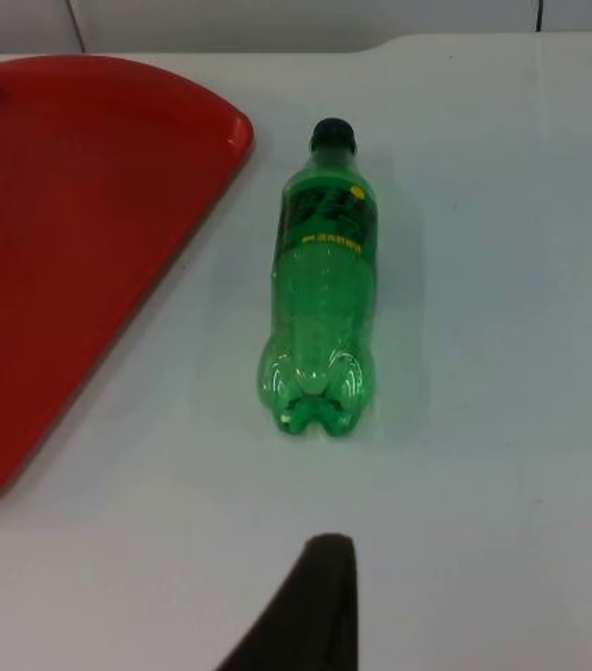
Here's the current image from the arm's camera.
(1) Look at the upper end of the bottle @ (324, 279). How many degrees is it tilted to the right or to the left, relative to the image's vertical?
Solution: right by 4°
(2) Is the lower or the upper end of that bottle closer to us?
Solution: lower
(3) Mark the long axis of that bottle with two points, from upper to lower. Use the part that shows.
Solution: (335, 119) and (312, 433)
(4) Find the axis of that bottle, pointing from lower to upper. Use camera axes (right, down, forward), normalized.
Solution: [0.08, -0.82, 0.57]
